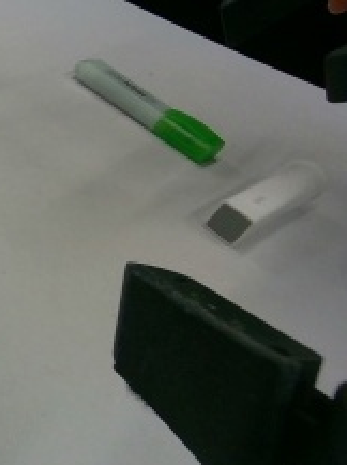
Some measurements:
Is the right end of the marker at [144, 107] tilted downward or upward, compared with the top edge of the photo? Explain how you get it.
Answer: Ends: right [215, 153]; left [78, 64]
Result: Downward
